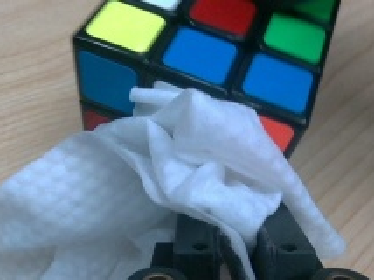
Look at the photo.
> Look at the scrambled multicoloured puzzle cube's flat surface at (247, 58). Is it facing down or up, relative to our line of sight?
up
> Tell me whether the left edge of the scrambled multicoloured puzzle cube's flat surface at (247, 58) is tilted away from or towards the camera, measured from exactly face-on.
towards
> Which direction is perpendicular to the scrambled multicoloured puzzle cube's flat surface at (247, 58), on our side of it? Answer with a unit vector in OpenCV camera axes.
(0.10, -0.50, -0.86)
